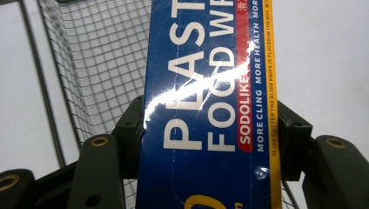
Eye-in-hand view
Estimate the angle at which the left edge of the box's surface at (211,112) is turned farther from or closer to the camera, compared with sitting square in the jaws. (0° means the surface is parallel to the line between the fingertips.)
2 deg farther

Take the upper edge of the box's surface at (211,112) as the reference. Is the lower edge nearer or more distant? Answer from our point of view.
nearer

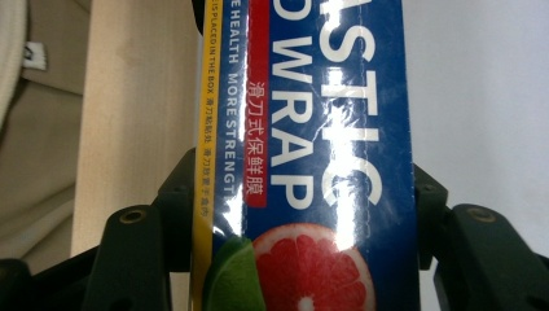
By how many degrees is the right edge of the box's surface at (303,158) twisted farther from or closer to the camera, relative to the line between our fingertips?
2 deg closer

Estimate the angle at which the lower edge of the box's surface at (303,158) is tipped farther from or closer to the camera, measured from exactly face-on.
5 deg closer

